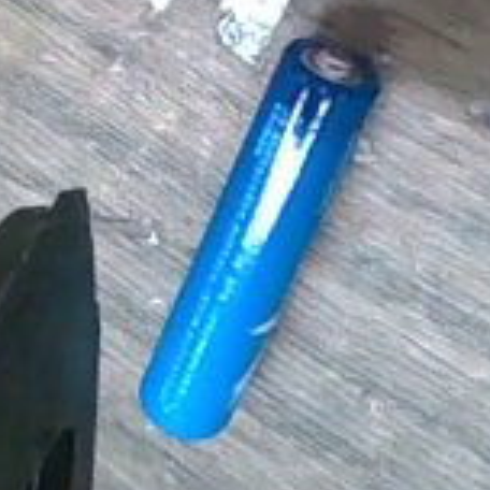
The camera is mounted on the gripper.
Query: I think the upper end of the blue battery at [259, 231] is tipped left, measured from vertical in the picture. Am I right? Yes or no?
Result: No.
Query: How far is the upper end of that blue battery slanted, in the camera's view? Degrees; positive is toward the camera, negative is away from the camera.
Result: 33
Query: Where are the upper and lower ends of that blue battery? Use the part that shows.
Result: [340, 46] and [171, 434]
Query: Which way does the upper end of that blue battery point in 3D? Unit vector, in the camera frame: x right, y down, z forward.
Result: [0.34, -0.77, -0.54]
